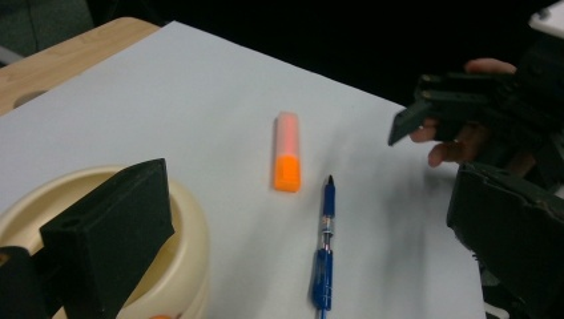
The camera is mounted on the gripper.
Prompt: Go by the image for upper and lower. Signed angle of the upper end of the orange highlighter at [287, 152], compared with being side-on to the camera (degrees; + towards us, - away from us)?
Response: -44

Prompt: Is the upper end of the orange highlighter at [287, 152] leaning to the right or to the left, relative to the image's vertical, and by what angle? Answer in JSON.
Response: {"direction": "right", "degrees": 1}

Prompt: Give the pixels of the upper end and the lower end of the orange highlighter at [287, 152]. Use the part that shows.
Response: [288, 112] and [286, 191]

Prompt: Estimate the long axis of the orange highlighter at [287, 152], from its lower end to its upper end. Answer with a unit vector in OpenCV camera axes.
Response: x=0.02, y=-0.74, z=0.67

